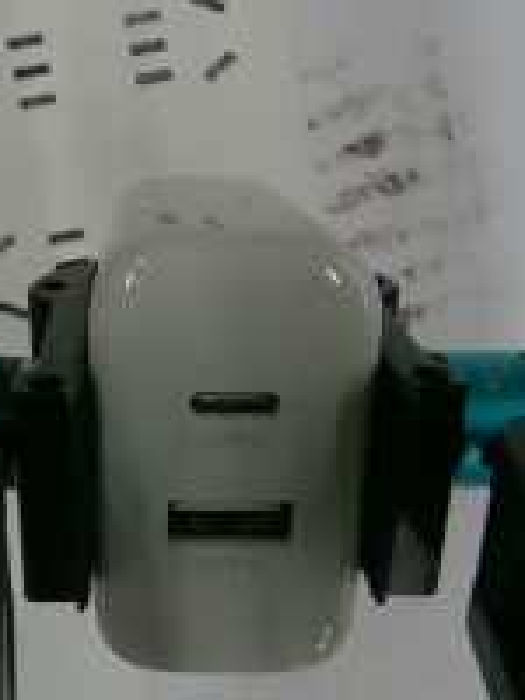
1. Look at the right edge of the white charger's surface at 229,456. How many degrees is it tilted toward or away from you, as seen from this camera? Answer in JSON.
{"direction": "away", "degrees": 7}
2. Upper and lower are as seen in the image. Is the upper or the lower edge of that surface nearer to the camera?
the upper edge
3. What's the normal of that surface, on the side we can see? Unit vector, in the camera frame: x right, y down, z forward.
x=0.16, y=0.33, z=-0.93
